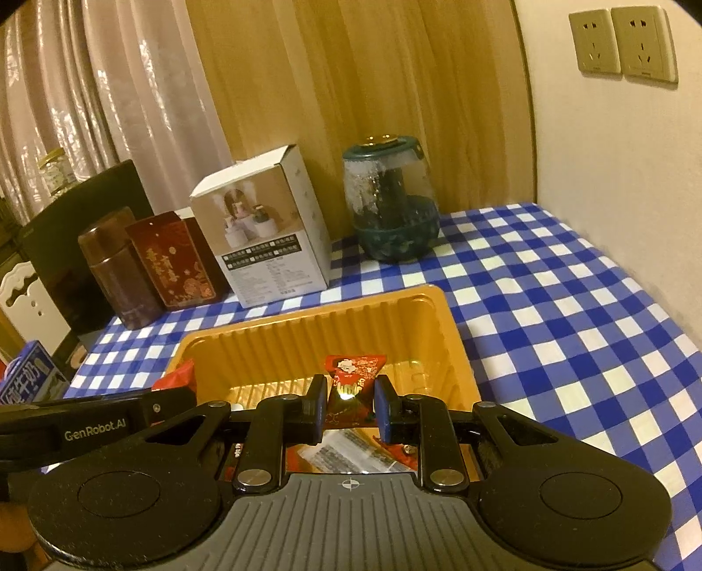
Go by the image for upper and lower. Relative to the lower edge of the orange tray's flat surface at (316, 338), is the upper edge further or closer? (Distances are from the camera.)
closer
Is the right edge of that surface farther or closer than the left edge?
closer
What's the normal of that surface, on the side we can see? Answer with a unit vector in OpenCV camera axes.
[-0.08, 0.32, -0.95]
